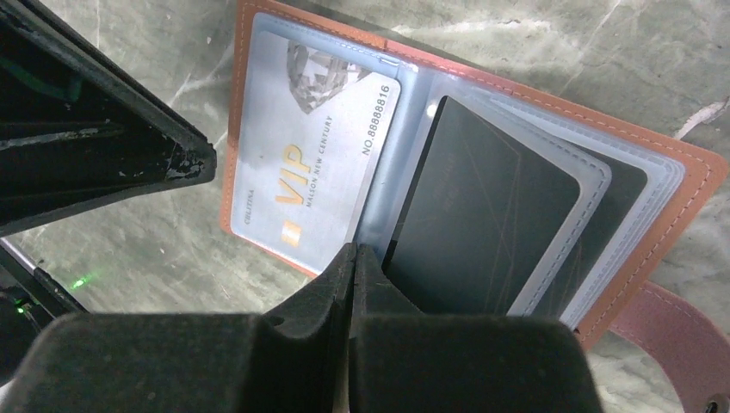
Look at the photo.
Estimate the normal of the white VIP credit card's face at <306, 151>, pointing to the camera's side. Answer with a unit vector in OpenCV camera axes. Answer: [-0.37, 0.36, -0.86]
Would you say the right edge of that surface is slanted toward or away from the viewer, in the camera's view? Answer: Toward the viewer
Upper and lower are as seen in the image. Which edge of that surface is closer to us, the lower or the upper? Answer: The upper edge
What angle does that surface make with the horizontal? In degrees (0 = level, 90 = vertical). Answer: 4°
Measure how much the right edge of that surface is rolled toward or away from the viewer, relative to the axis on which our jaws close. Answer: 20° toward the viewer
